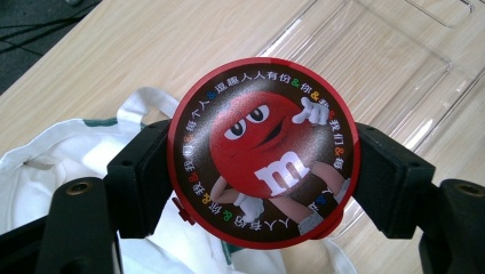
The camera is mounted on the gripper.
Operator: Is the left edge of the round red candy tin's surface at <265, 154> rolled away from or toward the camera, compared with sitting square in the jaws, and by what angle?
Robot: 1 degree away from the camera
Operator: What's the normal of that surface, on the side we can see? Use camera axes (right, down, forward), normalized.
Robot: x=-0.02, y=-0.06, z=-1.00
